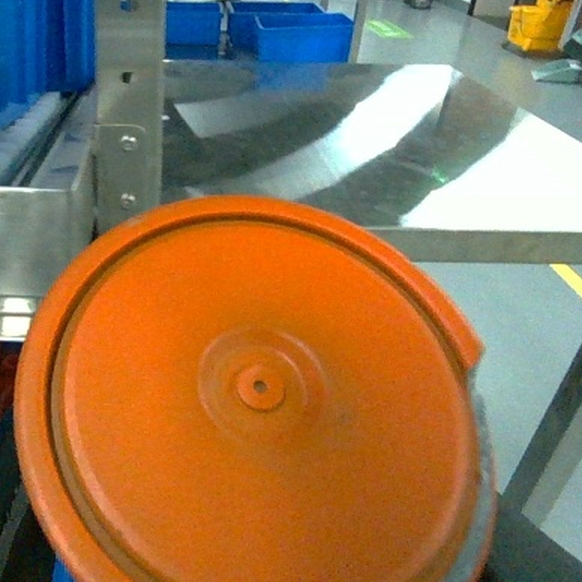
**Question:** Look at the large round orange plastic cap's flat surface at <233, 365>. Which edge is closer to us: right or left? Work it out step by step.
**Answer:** Normal (right, down, forward): (0.26, -0.12, -0.96)
Result: left

